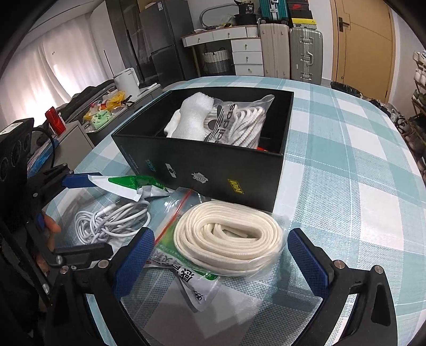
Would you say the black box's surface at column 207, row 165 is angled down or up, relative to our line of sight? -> Down.
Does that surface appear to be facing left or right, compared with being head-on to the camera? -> Left.
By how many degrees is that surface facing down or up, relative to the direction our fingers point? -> Down by 39 deg.
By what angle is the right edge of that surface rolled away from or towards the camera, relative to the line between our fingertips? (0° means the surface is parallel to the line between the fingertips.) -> Towards by 23 deg.
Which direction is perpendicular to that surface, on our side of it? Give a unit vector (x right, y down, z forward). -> (-0.42, 0.70, -0.57)
